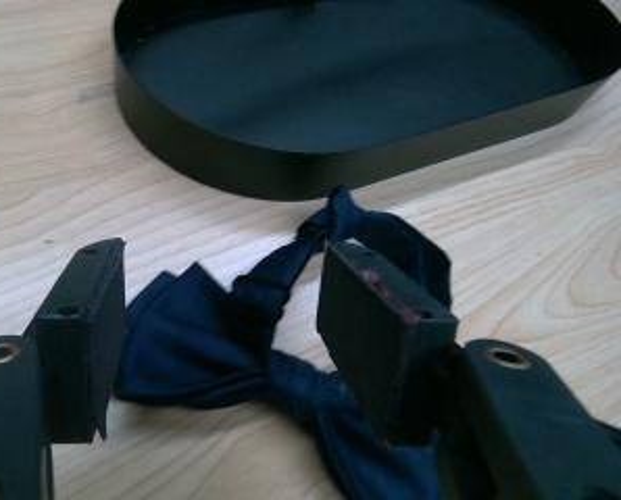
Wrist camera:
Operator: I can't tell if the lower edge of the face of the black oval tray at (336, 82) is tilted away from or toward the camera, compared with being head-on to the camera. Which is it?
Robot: Toward the camera.
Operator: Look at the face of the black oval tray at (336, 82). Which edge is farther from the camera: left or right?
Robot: The right edge.
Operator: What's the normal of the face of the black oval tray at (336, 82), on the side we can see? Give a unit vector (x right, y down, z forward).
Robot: (0.33, -0.53, -0.78)
